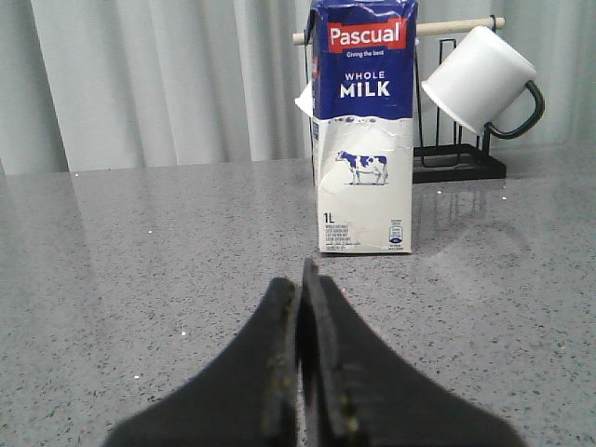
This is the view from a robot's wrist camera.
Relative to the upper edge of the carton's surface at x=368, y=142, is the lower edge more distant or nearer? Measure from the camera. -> More distant
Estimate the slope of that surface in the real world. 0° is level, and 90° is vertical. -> 88°
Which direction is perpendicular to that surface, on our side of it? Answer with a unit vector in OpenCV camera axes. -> x=-0.17, y=0.34, z=-0.92
